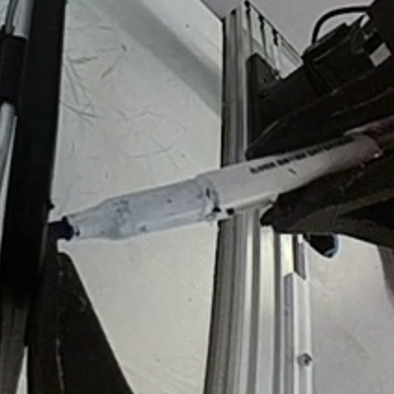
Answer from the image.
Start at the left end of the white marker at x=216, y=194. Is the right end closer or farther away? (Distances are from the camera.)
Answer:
farther away
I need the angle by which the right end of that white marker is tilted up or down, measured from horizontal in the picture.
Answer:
up by 16°
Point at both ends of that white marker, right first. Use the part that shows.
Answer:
x=376, y=141 and x=52, y=235
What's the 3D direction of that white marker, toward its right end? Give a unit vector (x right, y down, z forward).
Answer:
[0.84, -0.22, 0.49]
